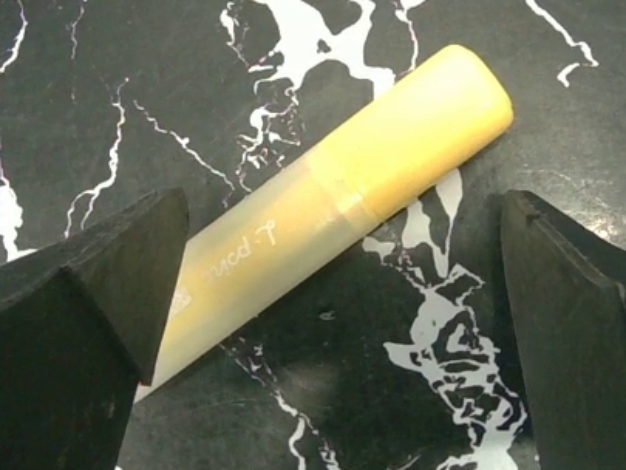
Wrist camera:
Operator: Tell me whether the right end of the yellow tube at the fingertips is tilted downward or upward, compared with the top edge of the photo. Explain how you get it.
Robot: Ends: right 487,68; left 118,373
Result: up
